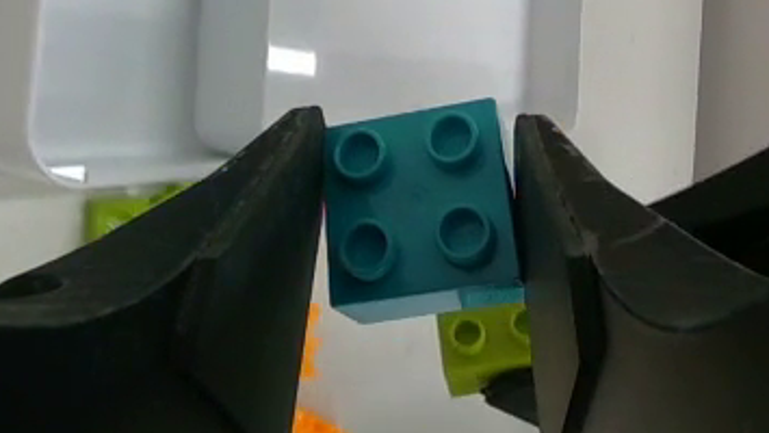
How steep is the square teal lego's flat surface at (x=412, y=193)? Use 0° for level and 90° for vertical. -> 68 degrees
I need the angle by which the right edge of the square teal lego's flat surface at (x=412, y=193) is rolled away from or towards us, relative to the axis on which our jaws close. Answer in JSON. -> {"direction": "towards", "degrees": 6}
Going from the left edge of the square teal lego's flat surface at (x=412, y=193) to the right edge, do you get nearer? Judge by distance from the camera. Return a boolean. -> True
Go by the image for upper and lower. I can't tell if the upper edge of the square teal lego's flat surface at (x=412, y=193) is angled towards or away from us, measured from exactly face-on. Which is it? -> Away
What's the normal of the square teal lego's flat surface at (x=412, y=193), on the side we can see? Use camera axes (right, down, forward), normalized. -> x=-0.20, y=-0.29, z=-0.94
